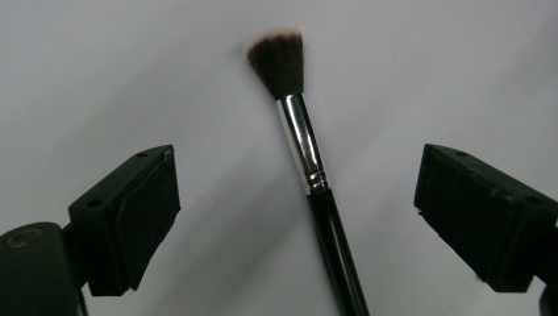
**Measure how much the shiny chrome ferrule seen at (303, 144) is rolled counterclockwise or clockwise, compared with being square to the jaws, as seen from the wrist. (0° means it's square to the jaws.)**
18 degrees counterclockwise

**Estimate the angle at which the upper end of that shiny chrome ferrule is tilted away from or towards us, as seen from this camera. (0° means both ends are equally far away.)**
6 degrees away from us

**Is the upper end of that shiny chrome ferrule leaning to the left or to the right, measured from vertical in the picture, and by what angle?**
17 degrees to the left

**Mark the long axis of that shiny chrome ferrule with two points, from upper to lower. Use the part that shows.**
(289, 95) and (318, 193)

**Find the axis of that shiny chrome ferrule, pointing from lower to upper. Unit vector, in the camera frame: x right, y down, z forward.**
[-0.28, -0.96, 0.07]

